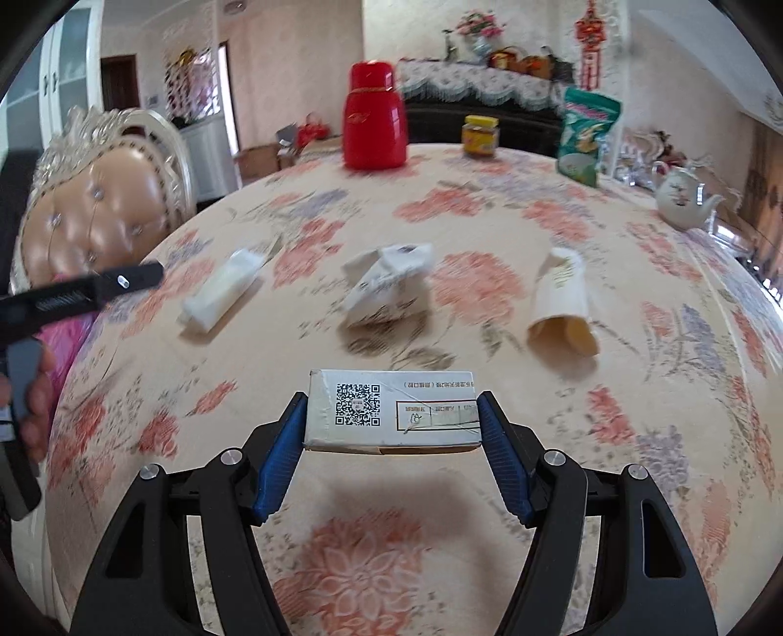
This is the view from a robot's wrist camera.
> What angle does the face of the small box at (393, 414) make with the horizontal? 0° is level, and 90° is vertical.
10 degrees
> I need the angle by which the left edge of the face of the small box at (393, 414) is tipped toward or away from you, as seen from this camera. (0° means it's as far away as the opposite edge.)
Toward by 3 degrees
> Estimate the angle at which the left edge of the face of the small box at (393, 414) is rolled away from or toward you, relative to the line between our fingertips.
Toward by 3 degrees
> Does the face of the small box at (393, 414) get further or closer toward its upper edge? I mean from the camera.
Further
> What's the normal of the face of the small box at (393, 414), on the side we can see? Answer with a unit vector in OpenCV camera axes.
x=0.05, y=-0.61, z=-0.79
